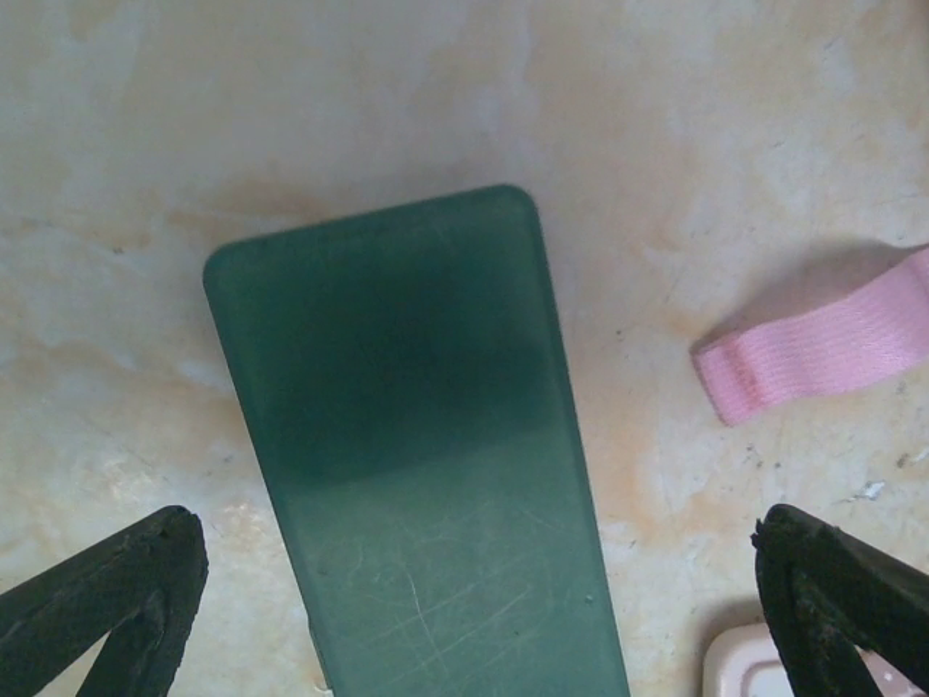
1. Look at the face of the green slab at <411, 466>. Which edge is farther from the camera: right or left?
Right
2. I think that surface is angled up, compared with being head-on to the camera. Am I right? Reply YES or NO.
NO
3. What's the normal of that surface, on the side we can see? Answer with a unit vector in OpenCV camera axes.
x=0.25, y=0.13, z=-0.96
